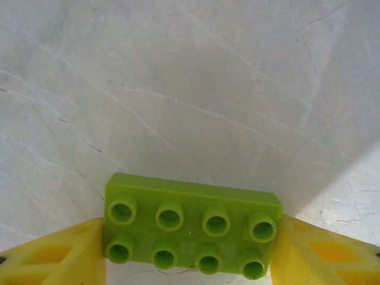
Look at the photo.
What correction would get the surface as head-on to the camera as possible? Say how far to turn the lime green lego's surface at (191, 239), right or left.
turn it left by 2 degrees

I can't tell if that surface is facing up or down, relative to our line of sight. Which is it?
down

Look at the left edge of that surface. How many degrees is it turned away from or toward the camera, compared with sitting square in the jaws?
toward the camera by 1 degree

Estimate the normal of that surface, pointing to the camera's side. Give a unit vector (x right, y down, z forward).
(0.03, 0.19, -0.98)

